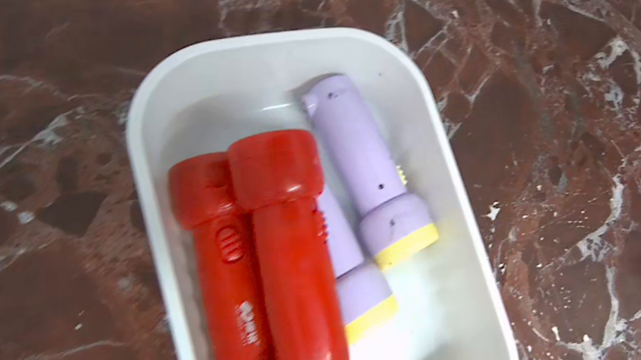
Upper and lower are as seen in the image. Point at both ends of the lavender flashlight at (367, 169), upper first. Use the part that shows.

(322, 80) and (411, 255)

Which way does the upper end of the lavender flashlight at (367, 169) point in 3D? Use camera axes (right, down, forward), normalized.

[-0.43, -0.85, 0.29]

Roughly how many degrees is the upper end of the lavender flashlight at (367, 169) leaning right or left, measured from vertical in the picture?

27 degrees left

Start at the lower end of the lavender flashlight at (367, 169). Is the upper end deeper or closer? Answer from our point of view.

deeper

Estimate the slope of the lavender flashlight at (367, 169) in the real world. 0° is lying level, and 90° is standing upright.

7 degrees

